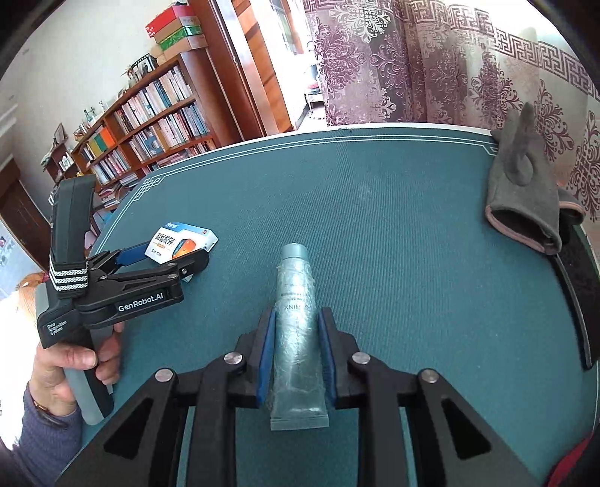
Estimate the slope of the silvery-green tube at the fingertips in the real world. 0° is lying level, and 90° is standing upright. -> 9°
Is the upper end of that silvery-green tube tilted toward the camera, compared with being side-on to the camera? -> Nope
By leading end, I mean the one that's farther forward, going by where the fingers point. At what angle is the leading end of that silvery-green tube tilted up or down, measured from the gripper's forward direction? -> Up by 30°
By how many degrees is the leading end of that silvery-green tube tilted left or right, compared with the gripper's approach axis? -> Left by 2°
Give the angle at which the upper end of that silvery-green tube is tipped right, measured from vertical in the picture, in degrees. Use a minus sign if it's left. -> -2
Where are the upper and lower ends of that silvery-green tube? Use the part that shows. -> (x=294, y=243) and (x=301, y=430)
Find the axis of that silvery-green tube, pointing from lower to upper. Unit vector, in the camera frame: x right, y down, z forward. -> [-0.04, -0.66, 0.75]
